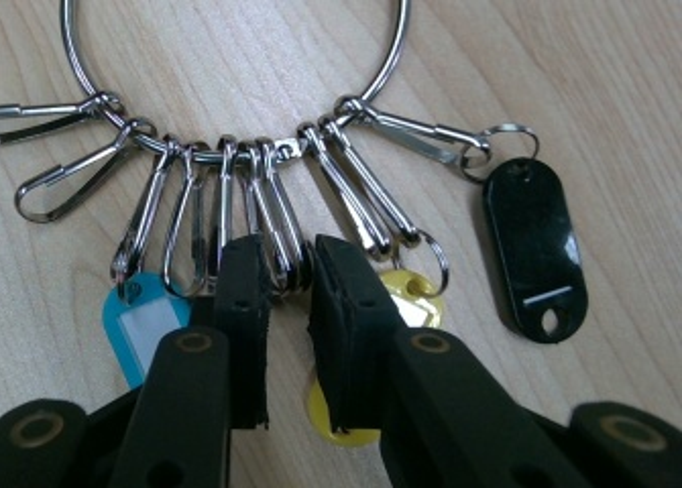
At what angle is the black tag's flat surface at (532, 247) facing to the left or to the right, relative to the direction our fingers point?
2° right
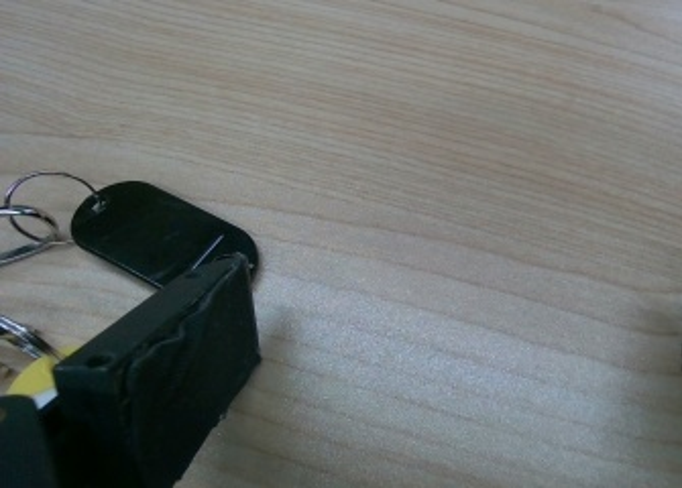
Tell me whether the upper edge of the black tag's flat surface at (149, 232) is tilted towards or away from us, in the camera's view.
Away
